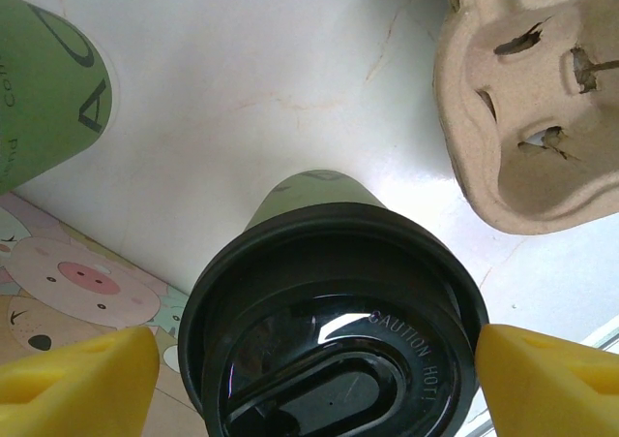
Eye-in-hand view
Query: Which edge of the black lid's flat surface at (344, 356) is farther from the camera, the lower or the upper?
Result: The lower edge
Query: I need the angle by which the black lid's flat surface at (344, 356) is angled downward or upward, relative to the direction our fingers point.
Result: Upward by 9°
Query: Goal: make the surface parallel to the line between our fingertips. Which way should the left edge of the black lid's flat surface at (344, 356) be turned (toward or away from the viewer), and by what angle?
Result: Turn it away from the viewer by 3°
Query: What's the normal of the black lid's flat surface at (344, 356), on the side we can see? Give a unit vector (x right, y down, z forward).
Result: (0.04, 0.32, -0.95)
